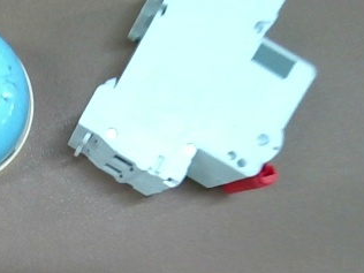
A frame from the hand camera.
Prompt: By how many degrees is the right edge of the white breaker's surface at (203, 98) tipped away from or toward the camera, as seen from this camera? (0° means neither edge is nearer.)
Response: 23° away from the camera.

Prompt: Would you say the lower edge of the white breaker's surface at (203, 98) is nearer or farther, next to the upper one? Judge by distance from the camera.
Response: Nearer.

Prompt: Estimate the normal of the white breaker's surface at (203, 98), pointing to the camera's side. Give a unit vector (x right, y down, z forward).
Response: x=0.35, y=-0.23, z=-0.91

